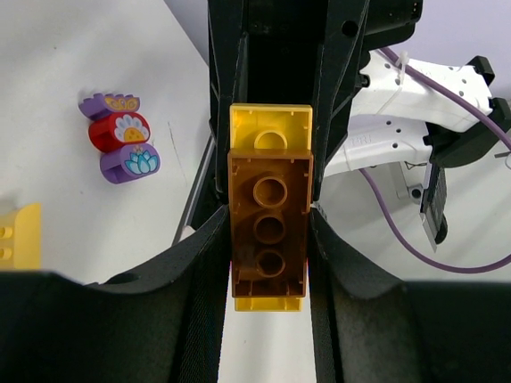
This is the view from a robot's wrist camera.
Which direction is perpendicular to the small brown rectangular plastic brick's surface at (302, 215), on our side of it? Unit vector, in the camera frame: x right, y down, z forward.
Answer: x=-0.05, y=0.37, z=-0.93
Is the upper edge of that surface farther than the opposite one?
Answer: Nope.
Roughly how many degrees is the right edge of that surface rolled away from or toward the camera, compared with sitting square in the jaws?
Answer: 2 deg away from the camera.
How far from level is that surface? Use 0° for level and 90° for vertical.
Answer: 75 deg.
